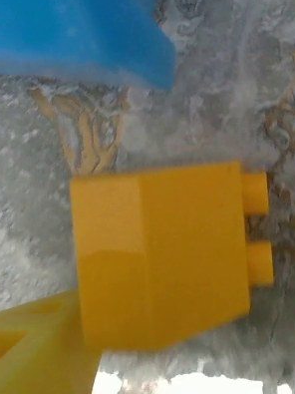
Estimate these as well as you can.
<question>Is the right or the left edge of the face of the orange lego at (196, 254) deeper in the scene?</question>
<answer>Right.</answer>
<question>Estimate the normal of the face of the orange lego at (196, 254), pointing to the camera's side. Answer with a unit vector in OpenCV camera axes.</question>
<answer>x=0.44, y=0.07, z=-0.90</answer>
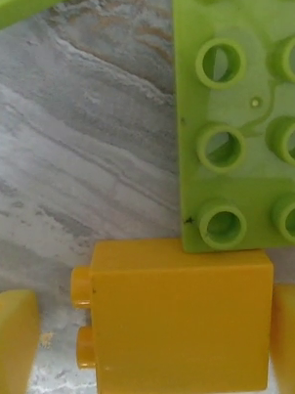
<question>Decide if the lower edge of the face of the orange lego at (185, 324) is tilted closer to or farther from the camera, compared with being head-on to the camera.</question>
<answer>Farther.</answer>
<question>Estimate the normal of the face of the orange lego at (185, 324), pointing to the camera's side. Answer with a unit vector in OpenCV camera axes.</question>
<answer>x=0.02, y=0.33, z=-0.95</answer>
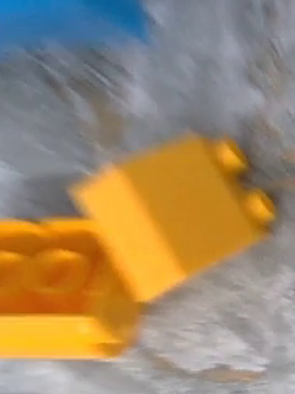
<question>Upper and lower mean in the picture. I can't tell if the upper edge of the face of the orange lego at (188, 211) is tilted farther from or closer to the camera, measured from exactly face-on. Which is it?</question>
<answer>Farther.</answer>
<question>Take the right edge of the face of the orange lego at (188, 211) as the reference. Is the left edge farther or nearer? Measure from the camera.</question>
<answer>Nearer.</answer>
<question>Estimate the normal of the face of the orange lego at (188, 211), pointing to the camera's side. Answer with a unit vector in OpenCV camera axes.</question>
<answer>x=0.25, y=-0.34, z=-0.91</answer>
